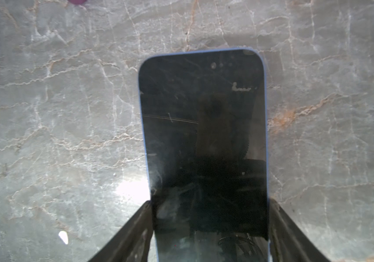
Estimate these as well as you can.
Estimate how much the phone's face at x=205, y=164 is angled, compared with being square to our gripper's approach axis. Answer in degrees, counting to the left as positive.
3
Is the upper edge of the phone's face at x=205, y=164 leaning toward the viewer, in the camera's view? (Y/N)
Y
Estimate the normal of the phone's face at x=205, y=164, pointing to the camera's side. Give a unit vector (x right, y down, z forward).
x=-0.18, y=0.12, z=-0.98
